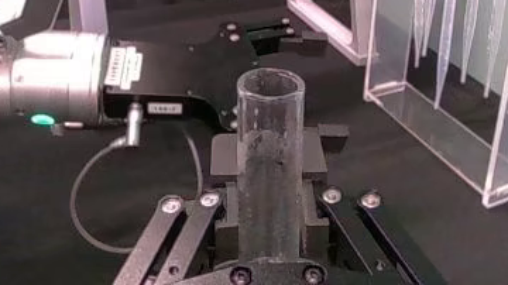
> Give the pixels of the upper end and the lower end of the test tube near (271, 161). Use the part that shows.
(277, 69) and (265, 262)
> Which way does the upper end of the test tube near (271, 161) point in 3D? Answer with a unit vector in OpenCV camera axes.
(0.06, -0.92, -0.39)
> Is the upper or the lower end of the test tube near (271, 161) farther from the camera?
The lower end
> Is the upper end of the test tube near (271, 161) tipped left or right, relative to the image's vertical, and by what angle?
4° right
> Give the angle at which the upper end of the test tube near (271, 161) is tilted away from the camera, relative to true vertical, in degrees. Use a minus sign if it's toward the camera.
15
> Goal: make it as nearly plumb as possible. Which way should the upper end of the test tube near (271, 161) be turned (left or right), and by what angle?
Turn it 2° left
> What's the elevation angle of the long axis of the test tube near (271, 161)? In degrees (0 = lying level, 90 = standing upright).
75°
